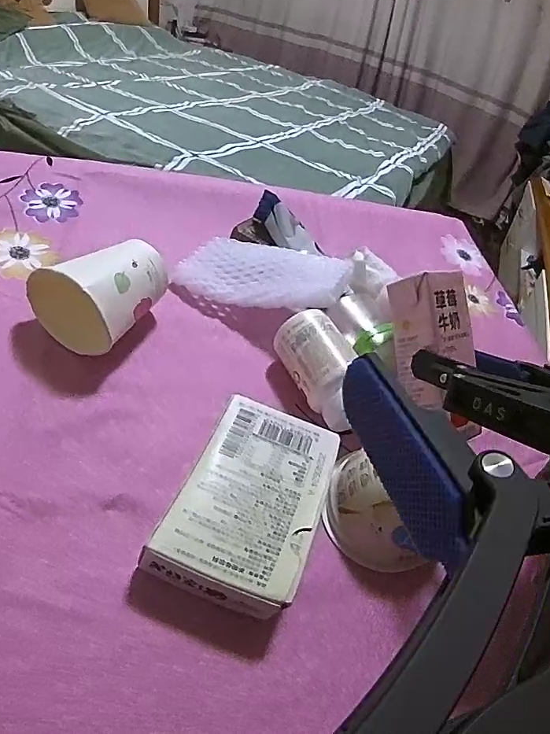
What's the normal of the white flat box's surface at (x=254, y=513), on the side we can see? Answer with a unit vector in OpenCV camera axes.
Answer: x=0.28, y=-0.69, z=-0.66
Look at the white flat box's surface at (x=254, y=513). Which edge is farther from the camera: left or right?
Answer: The right edge
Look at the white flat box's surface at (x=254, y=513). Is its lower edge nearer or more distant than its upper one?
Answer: Nearer
